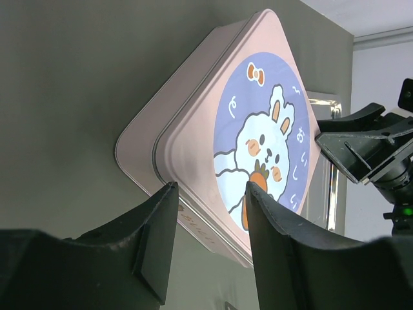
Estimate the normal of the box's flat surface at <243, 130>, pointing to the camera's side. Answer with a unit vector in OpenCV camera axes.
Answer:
(0.71, 0.03, -0.71)
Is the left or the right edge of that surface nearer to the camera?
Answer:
Left
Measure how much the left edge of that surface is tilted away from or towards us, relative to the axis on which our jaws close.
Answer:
Towards by 47 deg
